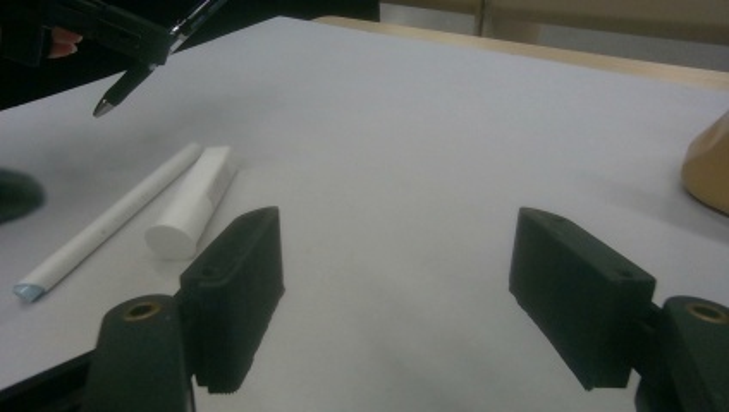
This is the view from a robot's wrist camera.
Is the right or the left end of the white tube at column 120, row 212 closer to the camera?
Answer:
left
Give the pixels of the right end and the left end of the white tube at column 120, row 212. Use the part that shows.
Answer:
column 198, row 145 and column 21, row 296
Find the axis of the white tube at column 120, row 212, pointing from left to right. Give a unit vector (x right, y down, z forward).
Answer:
x=0.32, y=-0.65, z=0.69
